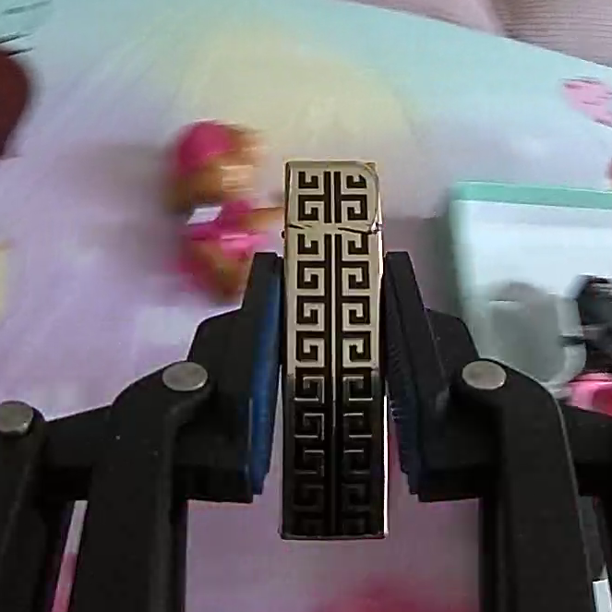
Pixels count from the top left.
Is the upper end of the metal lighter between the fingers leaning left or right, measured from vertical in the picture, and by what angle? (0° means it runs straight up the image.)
1 degree left
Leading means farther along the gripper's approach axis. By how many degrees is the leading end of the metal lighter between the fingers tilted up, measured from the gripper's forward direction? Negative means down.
45
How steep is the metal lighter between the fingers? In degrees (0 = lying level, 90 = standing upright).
14 degrees
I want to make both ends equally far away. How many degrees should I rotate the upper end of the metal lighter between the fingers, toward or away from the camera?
turn it 7 degrees toward the camera
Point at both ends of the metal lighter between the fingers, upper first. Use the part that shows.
(x=330, y=160) and (x=337, y=541)
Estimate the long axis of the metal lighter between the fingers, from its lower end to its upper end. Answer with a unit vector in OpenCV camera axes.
[0.00, -0.98, 0.19]
